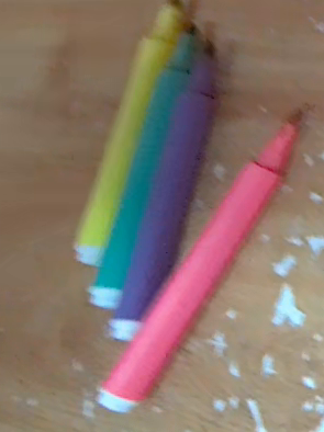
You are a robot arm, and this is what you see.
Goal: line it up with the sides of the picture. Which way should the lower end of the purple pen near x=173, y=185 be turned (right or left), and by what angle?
Turn it right by 16 deg.
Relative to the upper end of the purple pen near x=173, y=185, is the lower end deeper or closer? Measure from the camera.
Closer.
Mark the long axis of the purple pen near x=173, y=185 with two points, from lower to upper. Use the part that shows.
x=128, y=339 and x=215, y=44
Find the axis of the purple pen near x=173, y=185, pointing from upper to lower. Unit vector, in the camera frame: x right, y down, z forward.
[-0.20, 0.96, -0.21]
